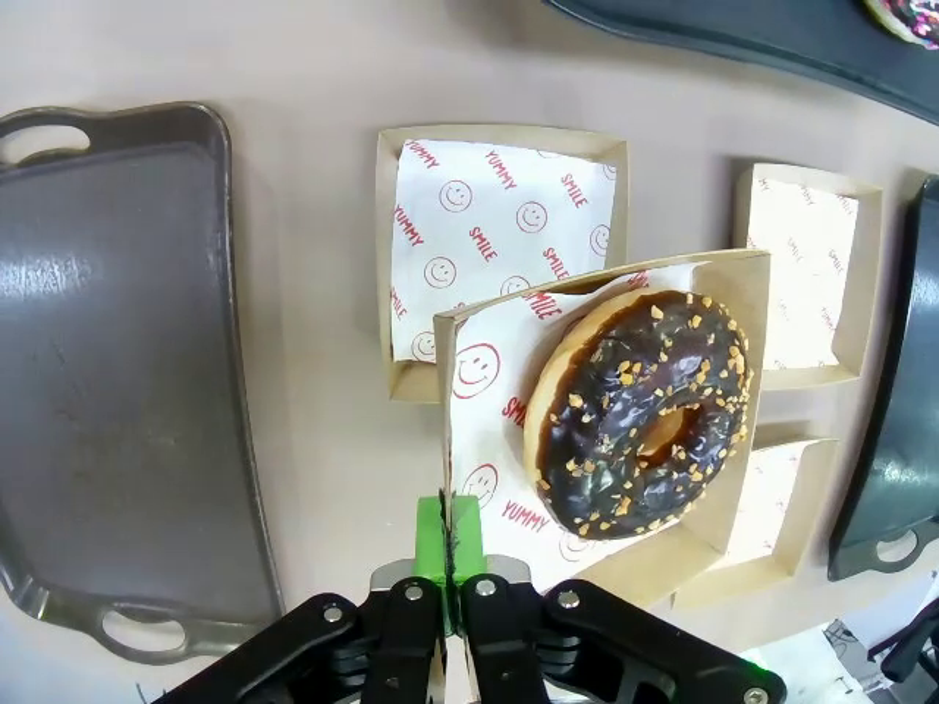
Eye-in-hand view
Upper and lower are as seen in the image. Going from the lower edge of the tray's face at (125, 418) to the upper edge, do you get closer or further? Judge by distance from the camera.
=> Closer.
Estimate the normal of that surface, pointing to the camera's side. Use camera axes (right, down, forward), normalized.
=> [0.14, 0.28, -0.95]
